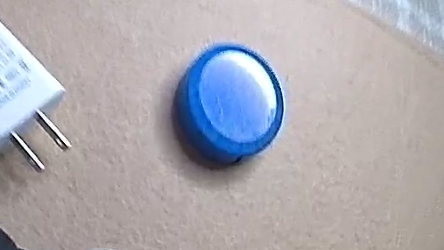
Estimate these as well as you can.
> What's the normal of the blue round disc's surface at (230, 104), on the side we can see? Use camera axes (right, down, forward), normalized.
(0.45, -0.33, -0.83)
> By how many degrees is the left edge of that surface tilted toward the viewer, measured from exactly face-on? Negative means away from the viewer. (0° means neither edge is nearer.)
29
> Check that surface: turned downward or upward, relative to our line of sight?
Upward
